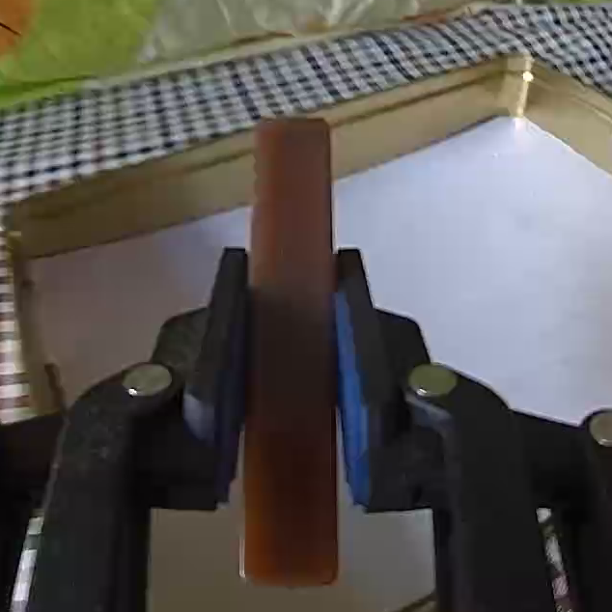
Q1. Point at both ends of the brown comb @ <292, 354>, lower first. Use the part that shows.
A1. <294, 585> and <289, 119>

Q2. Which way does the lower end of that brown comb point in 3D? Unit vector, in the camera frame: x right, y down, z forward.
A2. x=0.02, y=0.94, z=-0.35

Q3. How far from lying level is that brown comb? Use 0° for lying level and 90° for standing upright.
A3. 20°

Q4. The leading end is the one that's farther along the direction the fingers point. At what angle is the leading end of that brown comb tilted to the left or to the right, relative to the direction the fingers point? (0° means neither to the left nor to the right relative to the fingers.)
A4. 0°

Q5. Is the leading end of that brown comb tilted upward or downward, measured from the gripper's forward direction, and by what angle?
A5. Upward by 36°

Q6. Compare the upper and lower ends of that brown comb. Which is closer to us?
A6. The lower end

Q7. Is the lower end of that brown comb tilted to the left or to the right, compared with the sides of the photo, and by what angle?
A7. To the right by 1°

